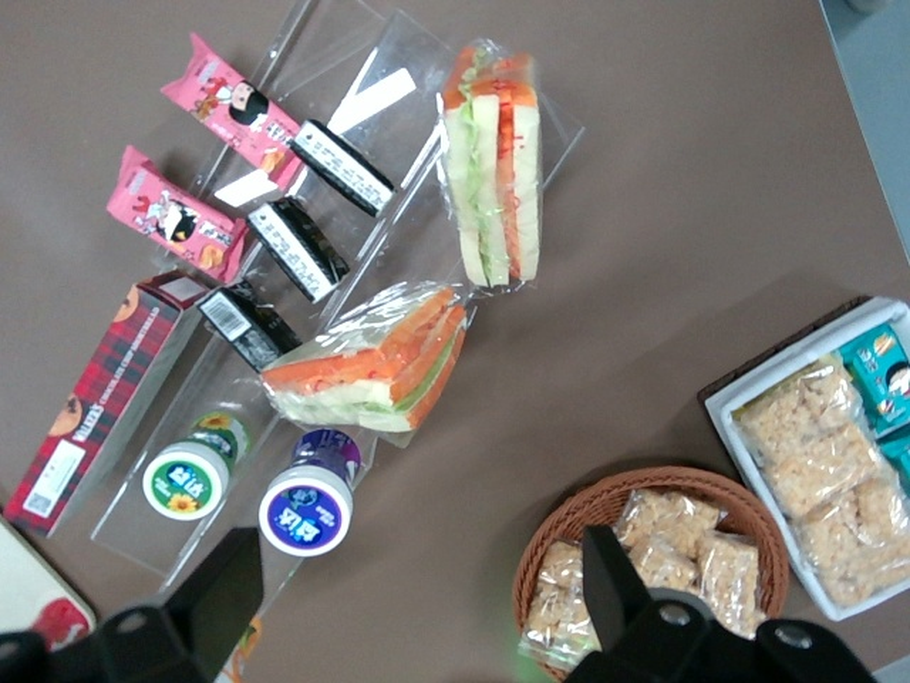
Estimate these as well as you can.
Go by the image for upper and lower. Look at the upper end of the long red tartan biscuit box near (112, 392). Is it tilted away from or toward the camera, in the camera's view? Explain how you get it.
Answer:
Ends: upper (184, 274); lower (28, 530)
Axis, lower to upper (right, down, forward): [0.57, -0.80, -0.15]
Result: toward
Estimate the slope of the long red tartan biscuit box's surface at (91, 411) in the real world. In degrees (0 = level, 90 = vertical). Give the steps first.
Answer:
Normal (right, down, forward): [0.08, 0.26, -0.96]
Up: [0.04, 0.24, -0.97]
Result: 3 degrees
